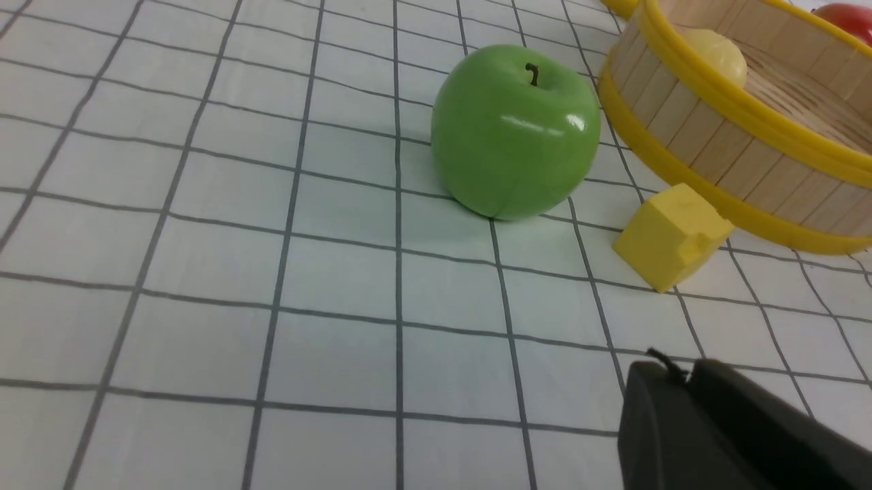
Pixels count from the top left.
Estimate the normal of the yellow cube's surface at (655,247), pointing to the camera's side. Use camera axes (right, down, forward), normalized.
(-0.75, 0.28, -0.60)
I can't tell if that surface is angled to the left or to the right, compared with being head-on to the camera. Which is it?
Left.
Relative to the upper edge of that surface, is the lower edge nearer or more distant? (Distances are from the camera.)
More distant.
